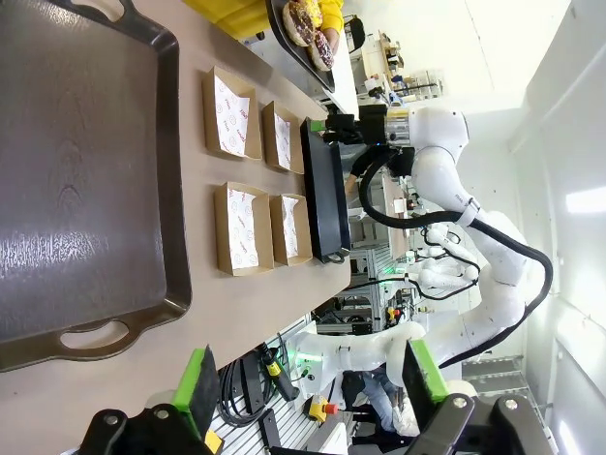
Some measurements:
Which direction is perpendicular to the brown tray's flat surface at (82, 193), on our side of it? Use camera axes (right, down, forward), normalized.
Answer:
(0.91, -0.11, -0.39)
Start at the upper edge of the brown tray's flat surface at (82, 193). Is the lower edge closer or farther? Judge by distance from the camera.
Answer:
Closer
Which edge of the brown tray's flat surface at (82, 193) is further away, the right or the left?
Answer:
Right
